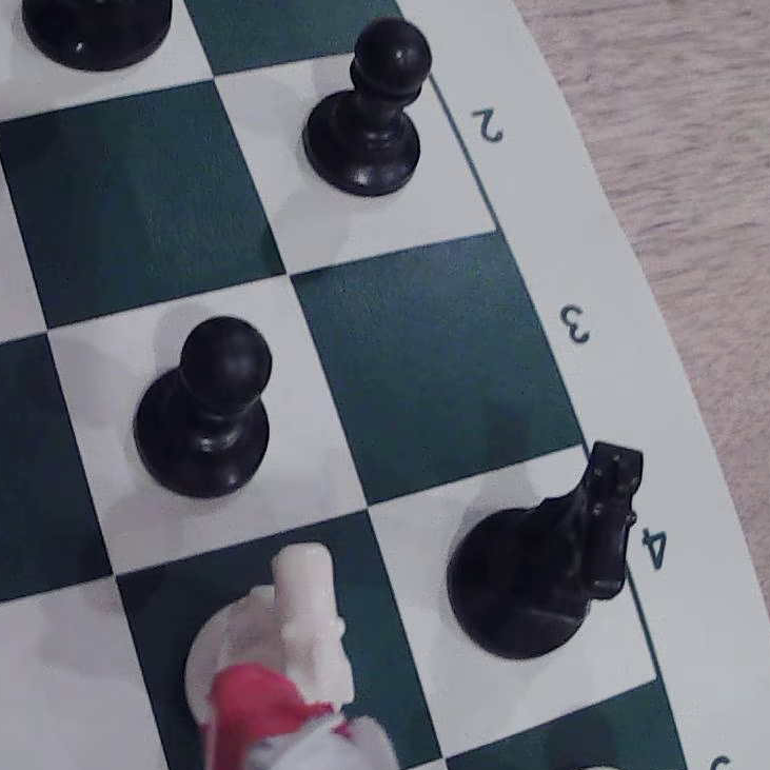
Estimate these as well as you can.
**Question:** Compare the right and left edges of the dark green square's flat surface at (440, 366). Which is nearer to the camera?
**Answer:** The left edge

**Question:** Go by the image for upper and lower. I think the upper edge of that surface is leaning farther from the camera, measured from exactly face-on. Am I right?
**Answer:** Yep

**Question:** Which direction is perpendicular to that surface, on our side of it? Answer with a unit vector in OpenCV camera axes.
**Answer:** (0.23, -0.37, -0.90)

